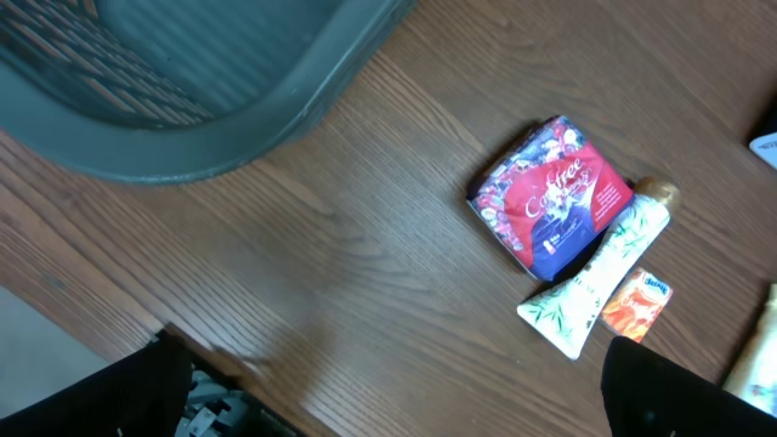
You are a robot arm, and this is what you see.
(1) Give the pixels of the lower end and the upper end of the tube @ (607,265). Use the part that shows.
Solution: (547,339) and (671,184)
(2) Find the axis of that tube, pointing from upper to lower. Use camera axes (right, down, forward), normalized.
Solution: x=-0.65, y=0.76, z=-0.05
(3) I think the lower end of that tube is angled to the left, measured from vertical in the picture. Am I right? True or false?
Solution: True.
